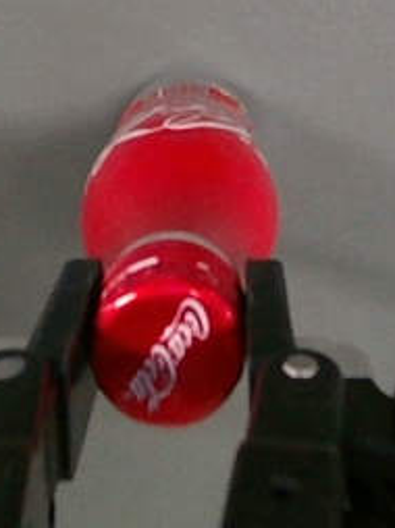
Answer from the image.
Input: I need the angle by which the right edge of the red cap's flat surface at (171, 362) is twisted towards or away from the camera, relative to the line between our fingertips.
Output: 0°
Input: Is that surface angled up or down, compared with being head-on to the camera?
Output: Down
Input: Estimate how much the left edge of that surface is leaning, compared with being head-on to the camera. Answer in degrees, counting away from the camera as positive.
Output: 4
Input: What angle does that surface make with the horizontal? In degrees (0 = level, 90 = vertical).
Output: 1°
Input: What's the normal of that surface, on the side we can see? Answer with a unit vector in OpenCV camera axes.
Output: x=-0.03, y=0.35, z=-0.94
